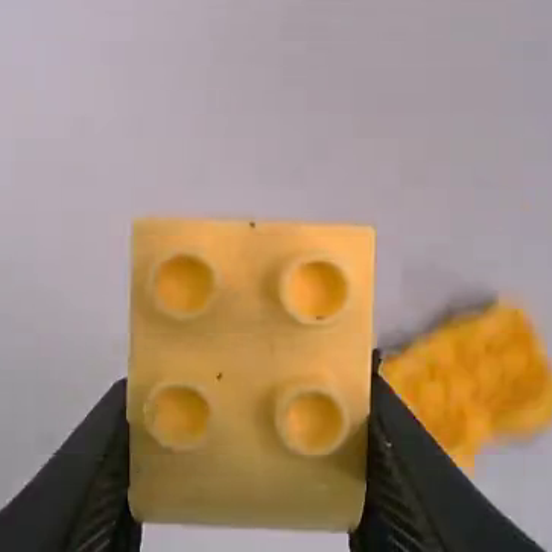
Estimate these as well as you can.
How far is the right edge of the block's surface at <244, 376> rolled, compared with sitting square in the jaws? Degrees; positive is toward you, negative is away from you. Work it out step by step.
Normal (right, down, forward): [0.03, 0.13, -0.99]
Line between the fingertips: [1.00, -0.01, 0.05]
Result: 1
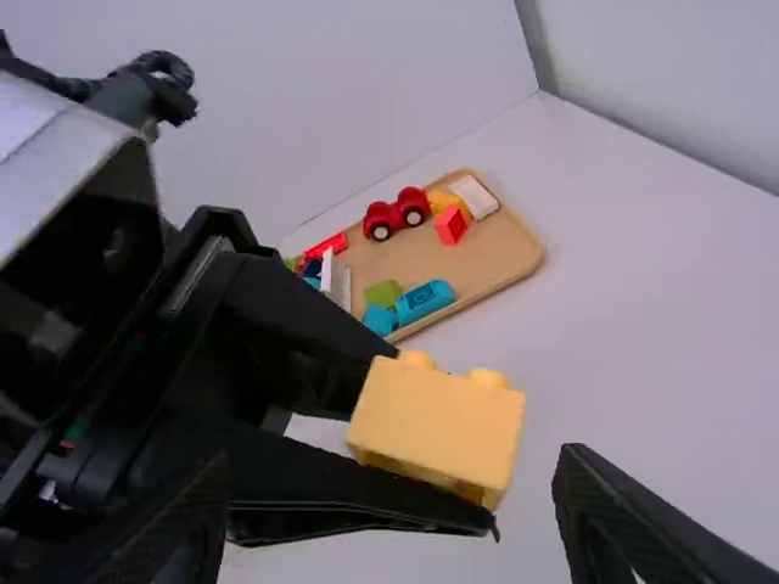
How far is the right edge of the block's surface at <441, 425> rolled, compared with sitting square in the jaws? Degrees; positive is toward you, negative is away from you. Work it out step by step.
Normal (right, down, forward): [-0.14, -0.53, -0.83]
Line between the fingertips: [1.00, -0.01, -0.01]
Result: 7
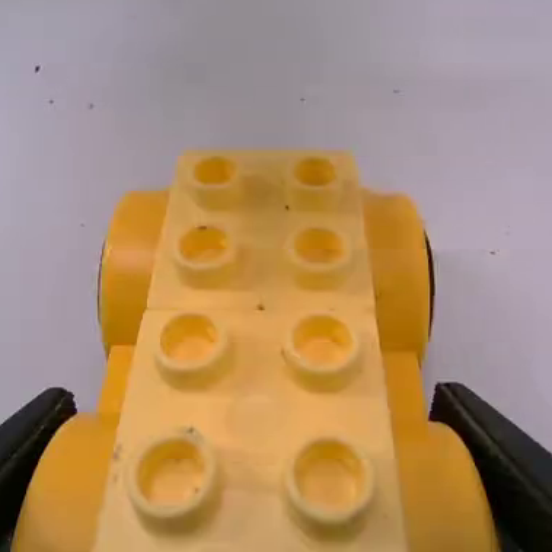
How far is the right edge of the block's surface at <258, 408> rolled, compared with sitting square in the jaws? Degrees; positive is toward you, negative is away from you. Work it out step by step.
Normal (right, down, forward): [0.01, -0.67, -0.74]
Line between the fingertips: [1.00, -0.01, 0.02]
Result: 0
